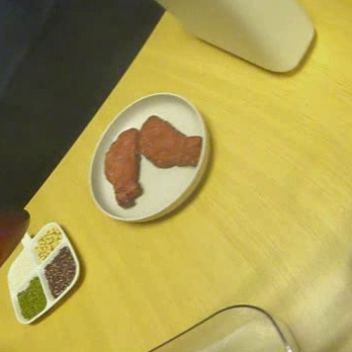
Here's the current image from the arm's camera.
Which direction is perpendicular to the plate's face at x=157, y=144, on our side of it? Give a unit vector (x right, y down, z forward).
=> [-0.50, -0.37, -0.78]
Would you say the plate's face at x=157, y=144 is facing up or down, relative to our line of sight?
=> Up
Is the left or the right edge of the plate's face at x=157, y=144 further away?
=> The left edge
